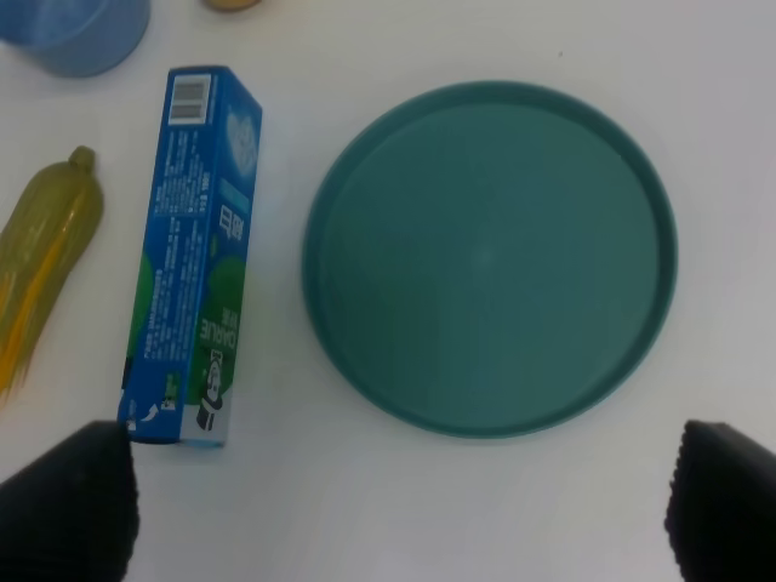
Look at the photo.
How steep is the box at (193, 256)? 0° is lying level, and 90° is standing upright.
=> 1°
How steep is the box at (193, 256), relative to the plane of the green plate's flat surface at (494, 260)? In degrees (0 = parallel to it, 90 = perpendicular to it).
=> 1°
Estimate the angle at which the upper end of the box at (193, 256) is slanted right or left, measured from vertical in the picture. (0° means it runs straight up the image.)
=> right by 6°
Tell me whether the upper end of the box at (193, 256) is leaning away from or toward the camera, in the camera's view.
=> away
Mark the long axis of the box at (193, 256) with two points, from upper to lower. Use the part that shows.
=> (212, 64) and (173, 444)
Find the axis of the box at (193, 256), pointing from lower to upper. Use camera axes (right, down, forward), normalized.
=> [0.04, -0.97, 0.22]
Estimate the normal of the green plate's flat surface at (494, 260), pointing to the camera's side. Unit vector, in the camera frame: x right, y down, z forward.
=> [-0.23, -0.24, -0.94]
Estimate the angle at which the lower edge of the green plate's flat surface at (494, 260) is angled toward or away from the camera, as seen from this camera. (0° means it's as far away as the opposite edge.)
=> toward by 16°
